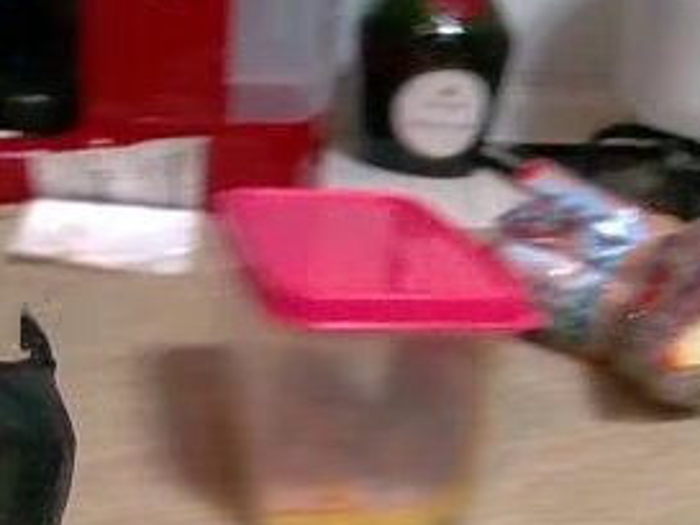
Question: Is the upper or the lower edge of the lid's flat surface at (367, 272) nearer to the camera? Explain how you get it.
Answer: Normal (right, down, forward): (0.10, -0.94, -0.32)
Result: Lower

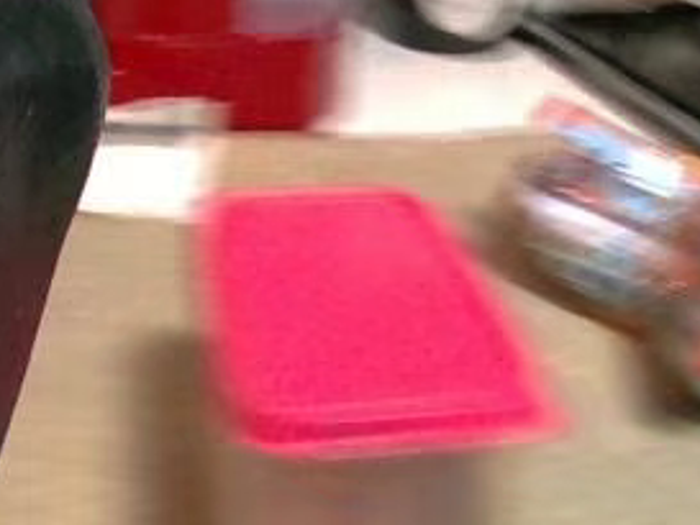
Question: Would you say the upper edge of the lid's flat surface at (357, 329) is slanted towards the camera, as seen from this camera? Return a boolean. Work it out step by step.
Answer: Normal (right, down, forward): (0.08, -0.85, -0.51)
Result: False

